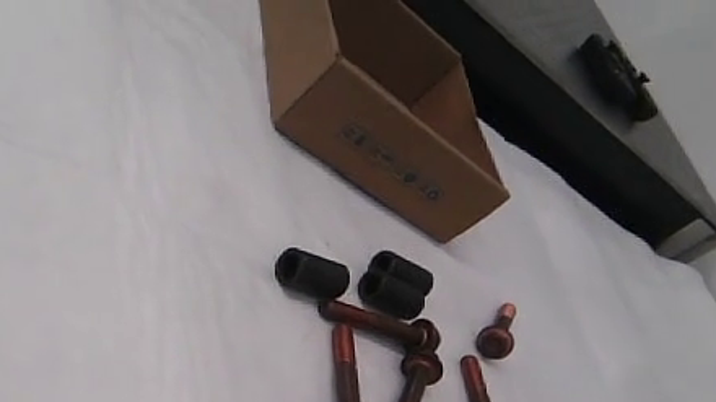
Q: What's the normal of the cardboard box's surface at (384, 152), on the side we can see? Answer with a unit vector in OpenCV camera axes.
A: [0.15, 0.67, -0.73]
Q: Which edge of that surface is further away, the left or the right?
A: Right
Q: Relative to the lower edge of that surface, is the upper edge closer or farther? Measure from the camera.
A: Closer
